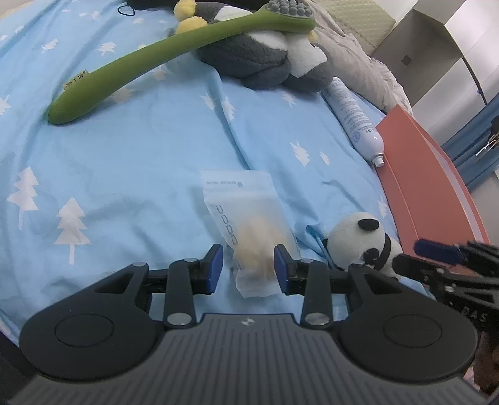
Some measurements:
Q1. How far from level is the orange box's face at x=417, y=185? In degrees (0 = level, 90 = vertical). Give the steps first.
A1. Normal (right, down, forward): (-0.89, -0.31, -0.34)
Up: (0.45, -0.50, -0.74)
Result: 89°

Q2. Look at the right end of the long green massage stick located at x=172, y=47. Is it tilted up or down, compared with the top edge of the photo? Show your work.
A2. Ends: right x=313, y=11; left x=48, y=122
Result: up

